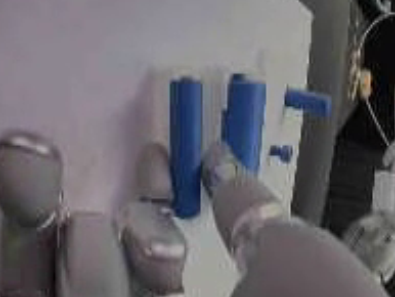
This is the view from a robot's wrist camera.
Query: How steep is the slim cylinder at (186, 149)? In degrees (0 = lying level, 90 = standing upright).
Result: 1 degree
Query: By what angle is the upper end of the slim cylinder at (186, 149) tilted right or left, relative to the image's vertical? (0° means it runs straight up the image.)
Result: 0 degrees
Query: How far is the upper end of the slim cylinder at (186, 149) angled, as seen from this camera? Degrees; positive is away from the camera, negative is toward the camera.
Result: -13
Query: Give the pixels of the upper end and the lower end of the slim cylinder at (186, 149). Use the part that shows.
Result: (186, 78) and (186, 218)
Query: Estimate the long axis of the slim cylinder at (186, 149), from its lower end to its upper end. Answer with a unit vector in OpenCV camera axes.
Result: x=0.02, y=-0.98, z=-0.21
